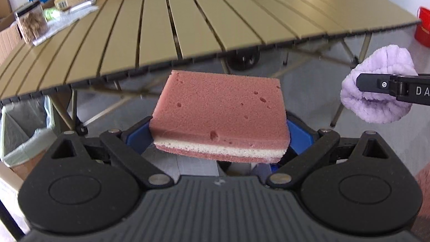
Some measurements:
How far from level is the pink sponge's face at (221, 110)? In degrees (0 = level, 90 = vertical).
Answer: 5 degrees.
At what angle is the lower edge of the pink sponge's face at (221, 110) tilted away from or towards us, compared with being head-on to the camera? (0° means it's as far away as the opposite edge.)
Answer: Towards us by 43 degrees.
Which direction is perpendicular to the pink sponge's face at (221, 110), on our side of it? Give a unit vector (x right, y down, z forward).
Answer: [0.02, -0.64, -0.77]
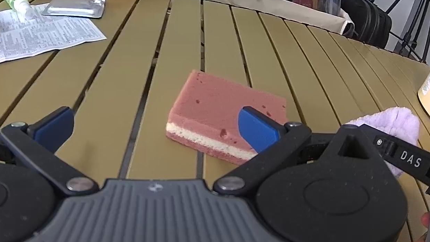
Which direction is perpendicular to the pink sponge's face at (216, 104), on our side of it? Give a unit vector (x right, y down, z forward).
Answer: [0.27, -0.66, -0.70]
